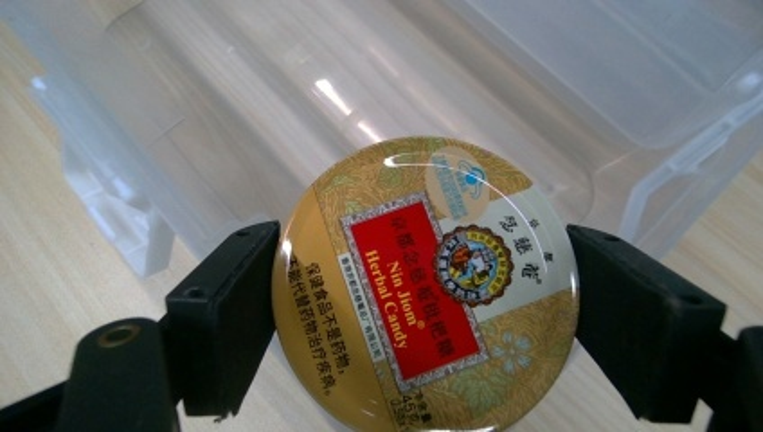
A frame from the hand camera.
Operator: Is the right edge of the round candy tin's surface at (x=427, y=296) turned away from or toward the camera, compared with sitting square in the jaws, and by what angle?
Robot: 0°
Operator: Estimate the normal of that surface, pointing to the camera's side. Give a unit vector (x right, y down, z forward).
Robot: [0.01, -0.20, -0.98]
